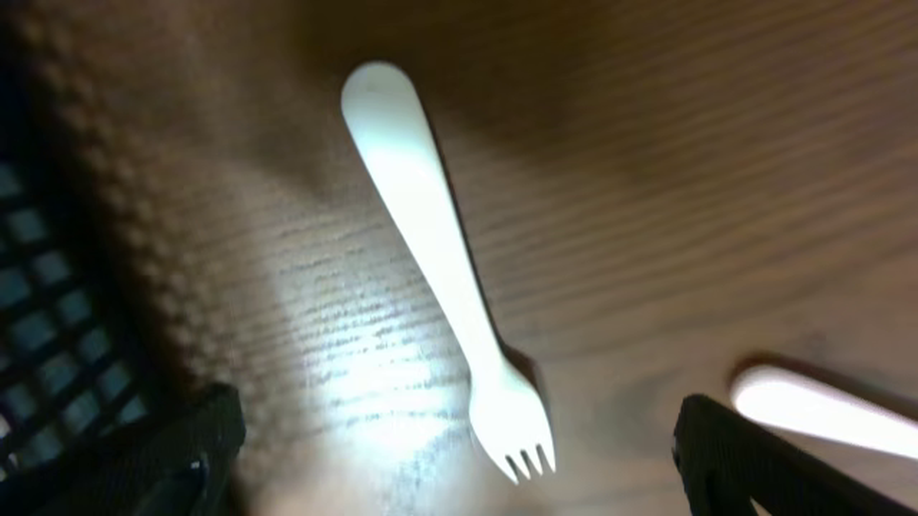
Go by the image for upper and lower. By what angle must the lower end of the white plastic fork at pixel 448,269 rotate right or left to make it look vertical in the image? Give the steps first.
Ends: lower 534,477; upper 363,64
Result: turn it left by 23°
